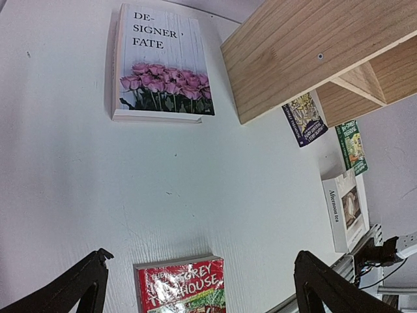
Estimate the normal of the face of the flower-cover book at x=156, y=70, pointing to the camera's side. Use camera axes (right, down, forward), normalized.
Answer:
[0.51, -0.24, -0.83]
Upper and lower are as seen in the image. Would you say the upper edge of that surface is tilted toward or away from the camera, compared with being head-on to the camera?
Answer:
Away.
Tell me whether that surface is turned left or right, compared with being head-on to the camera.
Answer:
Right.
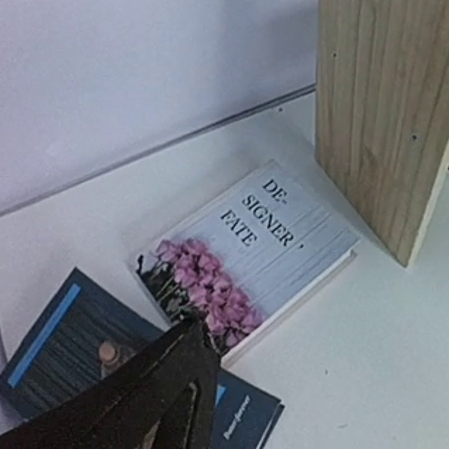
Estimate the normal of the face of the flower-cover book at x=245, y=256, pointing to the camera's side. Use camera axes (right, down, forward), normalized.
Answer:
[-0.16, -0.51, -0.85]
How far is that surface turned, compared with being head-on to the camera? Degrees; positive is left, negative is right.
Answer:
9
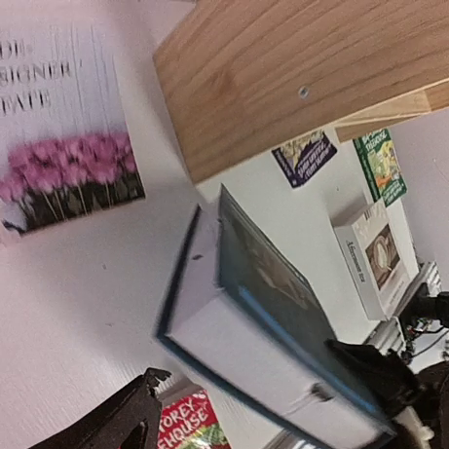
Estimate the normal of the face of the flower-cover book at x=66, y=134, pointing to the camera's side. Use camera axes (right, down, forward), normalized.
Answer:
[0.57, -0.17, -0.81]
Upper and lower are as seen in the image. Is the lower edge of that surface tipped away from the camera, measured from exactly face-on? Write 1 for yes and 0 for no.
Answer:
0
